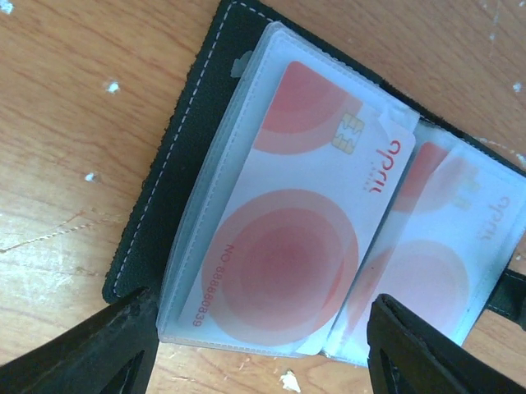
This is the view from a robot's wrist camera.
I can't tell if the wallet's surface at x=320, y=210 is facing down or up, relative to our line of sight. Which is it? down
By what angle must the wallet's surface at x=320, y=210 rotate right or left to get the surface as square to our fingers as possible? turn it left by 20°
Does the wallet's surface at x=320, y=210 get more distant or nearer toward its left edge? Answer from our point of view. nearer
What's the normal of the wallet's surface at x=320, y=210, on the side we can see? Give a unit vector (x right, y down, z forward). x=0.31, y=0.21, z=-0.93
